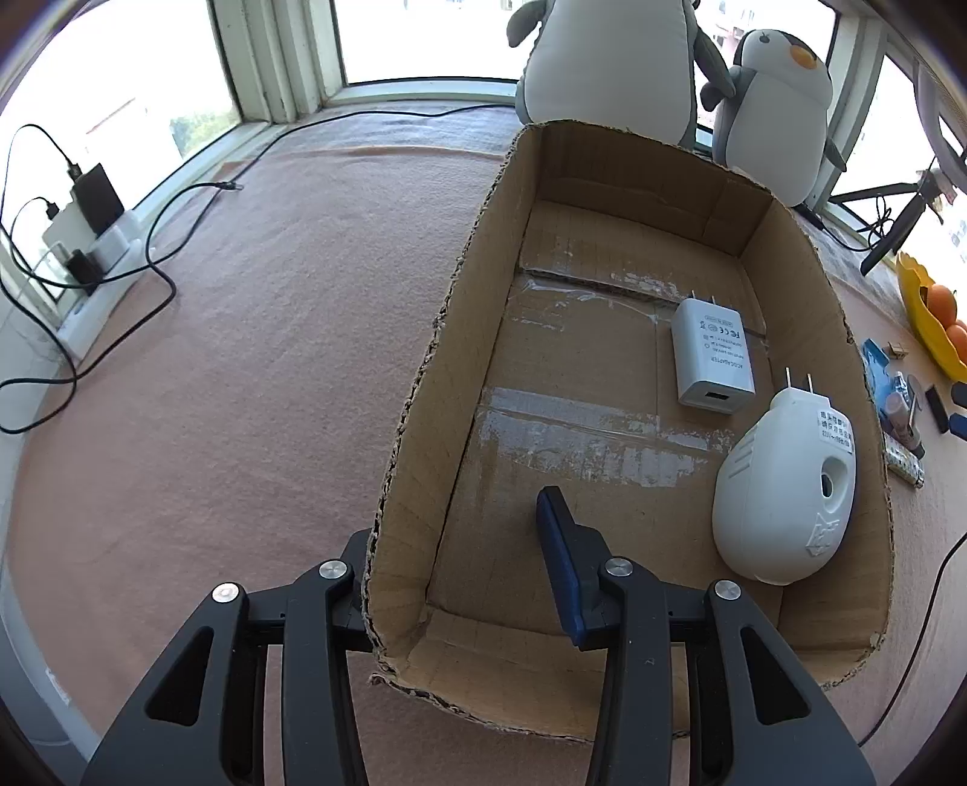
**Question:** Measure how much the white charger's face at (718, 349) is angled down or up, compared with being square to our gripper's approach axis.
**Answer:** 42° up

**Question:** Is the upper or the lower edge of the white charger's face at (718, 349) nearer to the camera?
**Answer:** The lower edge

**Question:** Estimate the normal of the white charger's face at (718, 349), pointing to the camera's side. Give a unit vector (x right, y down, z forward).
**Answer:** (-0.04, -0.46, -0.89)

